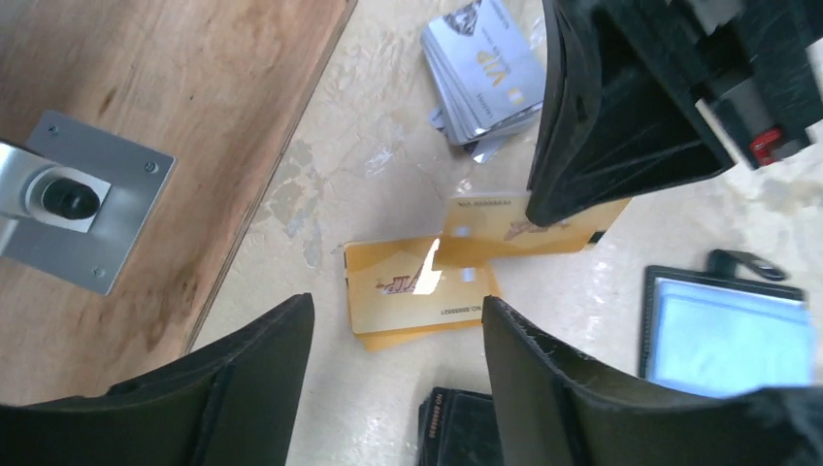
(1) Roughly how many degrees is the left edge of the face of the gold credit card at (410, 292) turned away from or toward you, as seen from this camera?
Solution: Away by 1°
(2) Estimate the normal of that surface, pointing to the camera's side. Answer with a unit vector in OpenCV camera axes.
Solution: [-0.02, -0.19, -0.98]
